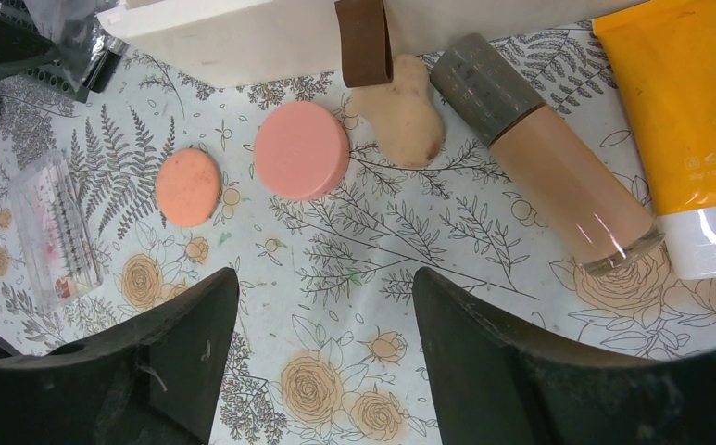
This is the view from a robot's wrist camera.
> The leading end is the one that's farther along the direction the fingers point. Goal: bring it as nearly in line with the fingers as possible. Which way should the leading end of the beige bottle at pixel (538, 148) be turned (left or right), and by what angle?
Turn it right by 37 degrees
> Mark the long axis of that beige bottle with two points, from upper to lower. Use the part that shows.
(449, 48) and (636, 260)
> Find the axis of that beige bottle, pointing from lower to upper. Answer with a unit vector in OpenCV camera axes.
x=-0.58, y=-0.80, z=0.18
